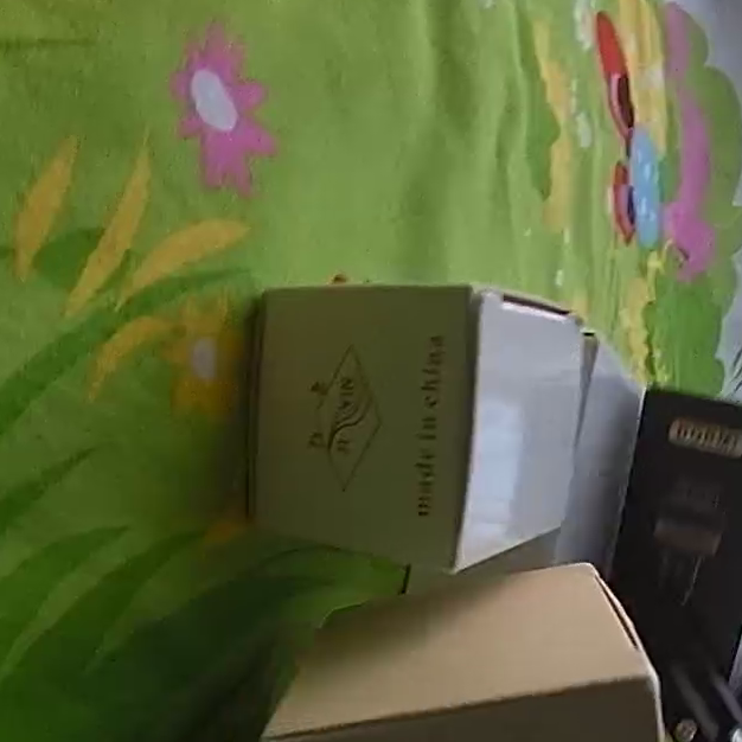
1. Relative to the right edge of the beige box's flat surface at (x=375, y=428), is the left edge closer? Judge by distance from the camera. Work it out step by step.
Normal (right, down, forward): x=-0.62, y=0.02, z=-0.79
Result: no
